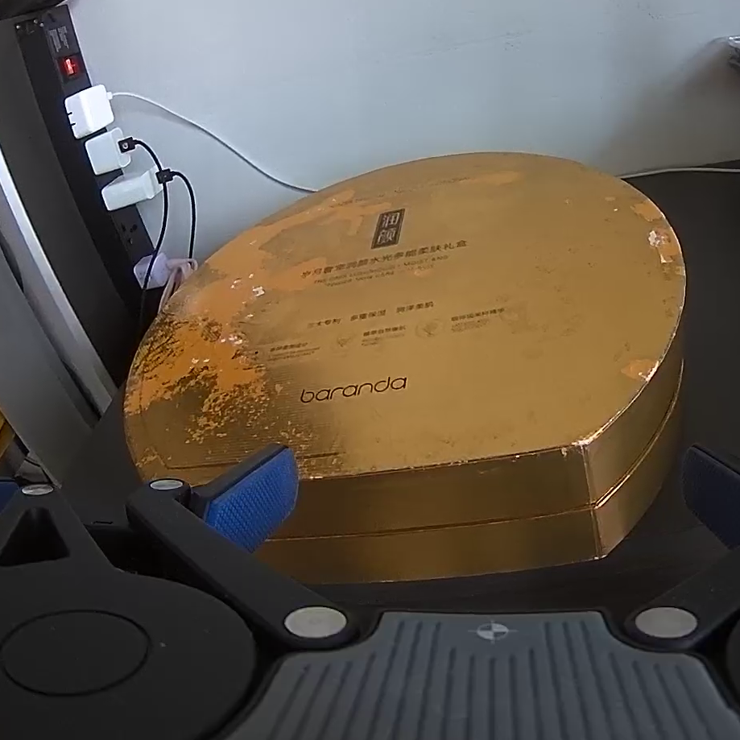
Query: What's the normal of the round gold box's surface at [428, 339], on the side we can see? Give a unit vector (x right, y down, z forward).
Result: (-0.33, -0.70, -0.63)
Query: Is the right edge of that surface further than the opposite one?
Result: No.
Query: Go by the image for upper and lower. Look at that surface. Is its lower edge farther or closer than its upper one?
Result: Closer.
